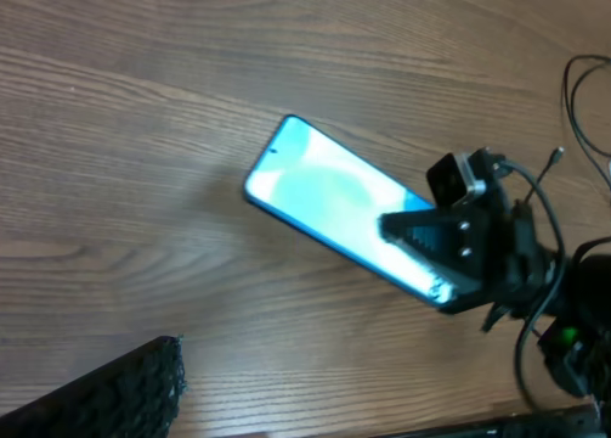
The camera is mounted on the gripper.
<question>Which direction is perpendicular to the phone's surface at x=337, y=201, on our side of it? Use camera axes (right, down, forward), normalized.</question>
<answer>x=0.34, y=-0.31, z=-0.89</answer>
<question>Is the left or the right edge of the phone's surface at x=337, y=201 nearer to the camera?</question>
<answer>Left.</answer>
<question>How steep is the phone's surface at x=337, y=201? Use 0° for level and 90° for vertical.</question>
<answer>17°.</answer>
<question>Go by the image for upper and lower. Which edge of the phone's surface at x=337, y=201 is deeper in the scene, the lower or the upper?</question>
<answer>Upper.</answer>
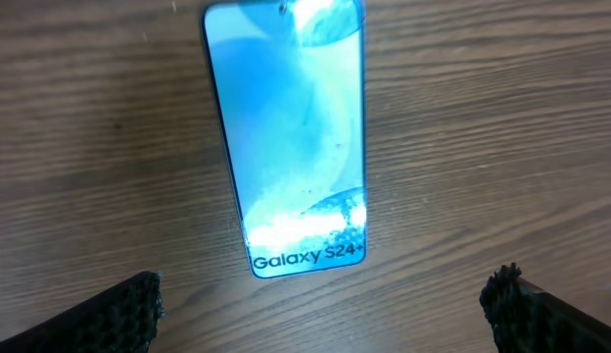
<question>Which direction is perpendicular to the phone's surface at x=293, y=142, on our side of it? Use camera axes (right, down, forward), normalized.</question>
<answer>x=0.11, y=0.39, z=-0.91</answer>
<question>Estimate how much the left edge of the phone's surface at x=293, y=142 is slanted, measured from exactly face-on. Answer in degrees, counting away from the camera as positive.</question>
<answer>-5</answer>
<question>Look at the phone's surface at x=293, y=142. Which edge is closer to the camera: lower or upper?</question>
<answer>Upper.</answer>
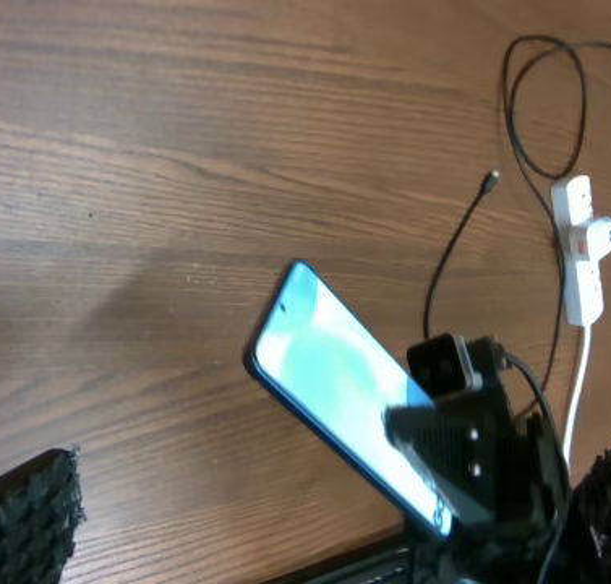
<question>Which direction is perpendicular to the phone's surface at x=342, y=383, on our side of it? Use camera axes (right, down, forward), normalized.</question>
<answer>x=0.68, y=-0.31, z=-0.66</answer>
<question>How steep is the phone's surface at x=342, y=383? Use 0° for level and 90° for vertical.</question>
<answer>26°.</answer>
